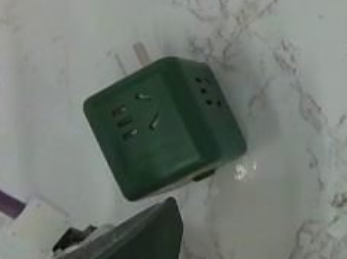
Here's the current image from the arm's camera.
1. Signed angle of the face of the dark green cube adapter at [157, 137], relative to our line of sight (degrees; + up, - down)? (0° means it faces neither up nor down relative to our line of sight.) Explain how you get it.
Normal (right, down, forward): x=-0.40, y=0.03, z=-0.92
Result: -3
